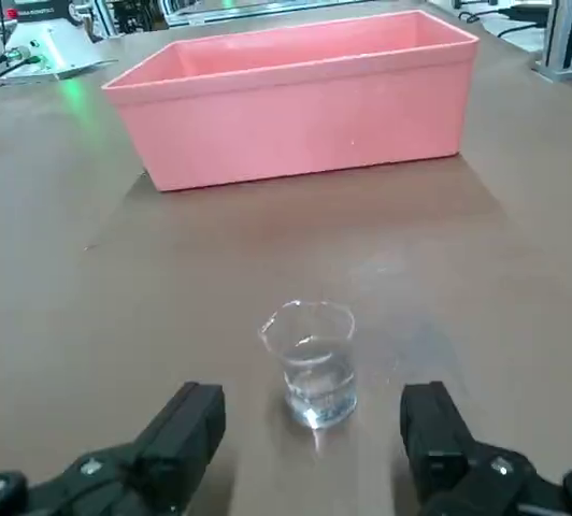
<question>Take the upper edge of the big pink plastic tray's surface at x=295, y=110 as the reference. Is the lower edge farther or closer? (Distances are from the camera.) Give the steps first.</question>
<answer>Normal (right, down, forward): (-0.02, 0.66, -0.75)
Result: farther</answer>
